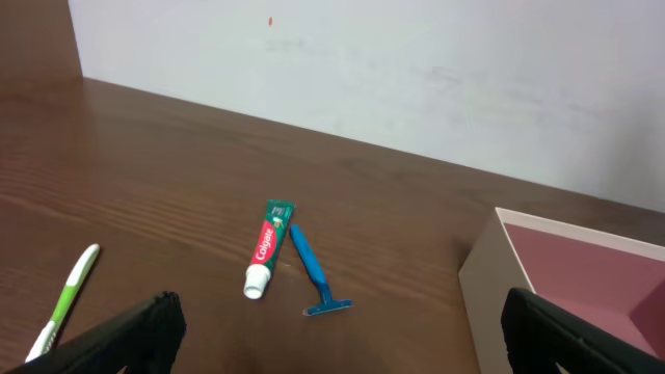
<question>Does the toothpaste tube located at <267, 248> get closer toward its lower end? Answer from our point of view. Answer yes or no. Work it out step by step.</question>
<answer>Ends: lower <251, 298>; upper <282, 200>
Axis, upper to lower (right, down, forward): [-0.04, 0.49, -0.87]
Result: yes</answer>
